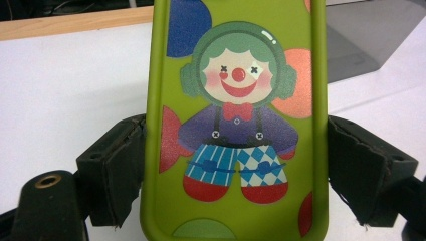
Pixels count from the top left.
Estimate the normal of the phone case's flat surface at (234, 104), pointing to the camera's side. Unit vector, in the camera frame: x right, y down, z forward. [-0.02, -0.07, -1.00]
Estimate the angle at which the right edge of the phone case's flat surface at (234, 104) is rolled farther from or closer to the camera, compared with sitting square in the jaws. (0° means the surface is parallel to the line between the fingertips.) 1 deg closer
